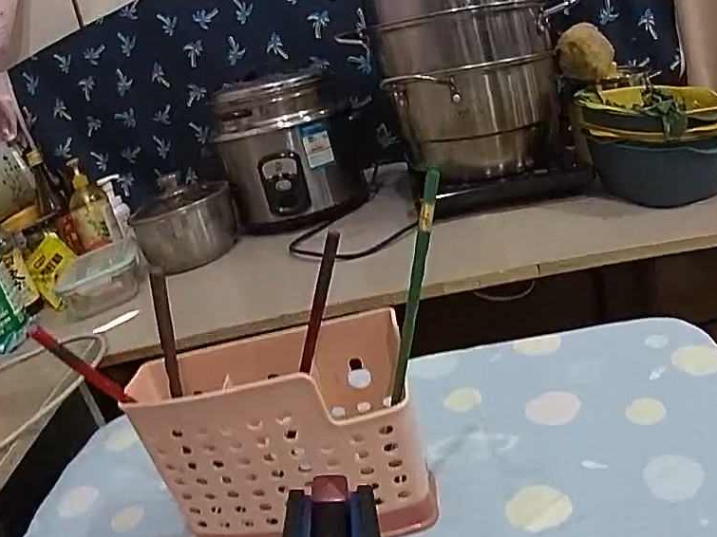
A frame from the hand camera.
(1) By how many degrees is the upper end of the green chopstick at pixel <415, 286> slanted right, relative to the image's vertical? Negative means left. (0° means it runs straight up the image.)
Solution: 9
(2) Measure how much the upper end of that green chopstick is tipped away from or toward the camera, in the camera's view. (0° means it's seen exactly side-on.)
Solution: 7 degrees toward
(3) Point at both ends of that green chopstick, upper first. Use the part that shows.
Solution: <433, 167> and <395, 404>
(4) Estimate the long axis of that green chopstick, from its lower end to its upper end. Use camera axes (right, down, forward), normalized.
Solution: (0.14, -0.99, -0.10)
